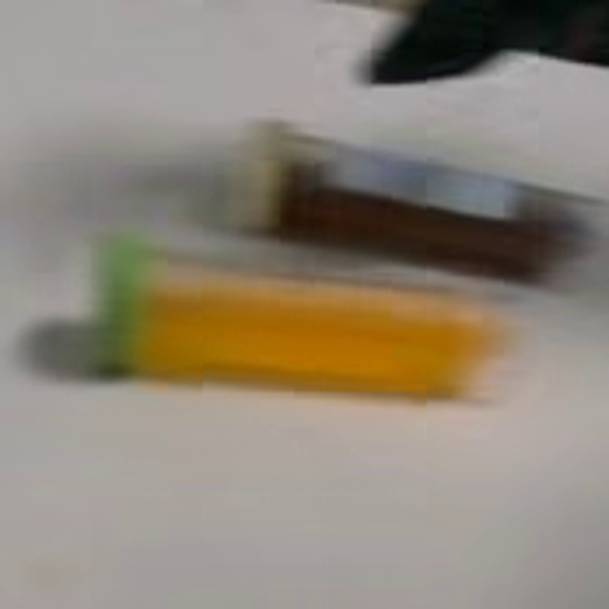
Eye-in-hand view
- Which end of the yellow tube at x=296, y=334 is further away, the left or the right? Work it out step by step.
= Ends: right x=500, y=355; left x=94, y=314
Axis, left to right (right, down, forward): [0.98, 0.11, 0.17]
Result: Right.
